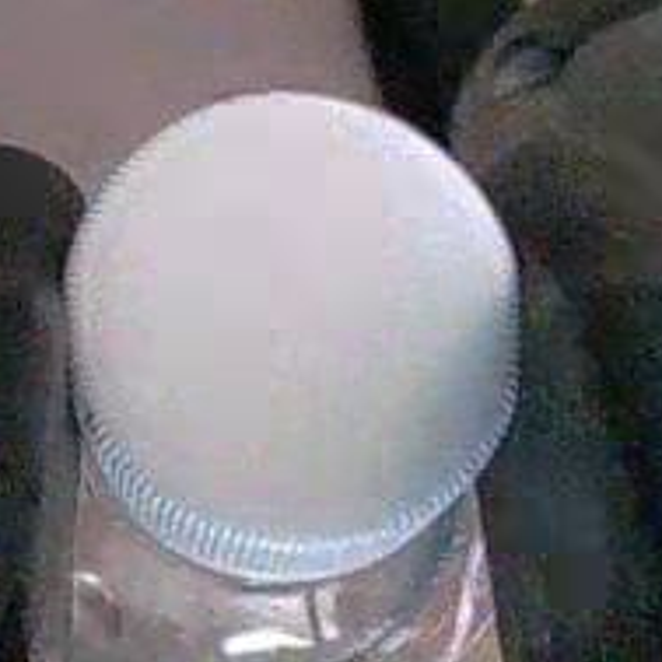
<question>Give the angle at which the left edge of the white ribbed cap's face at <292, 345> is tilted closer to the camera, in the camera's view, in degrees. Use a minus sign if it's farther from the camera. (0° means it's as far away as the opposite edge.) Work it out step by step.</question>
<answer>Normal (right, down, forward): [0.09, -0.14, -0.99]
Result: 4</answer>
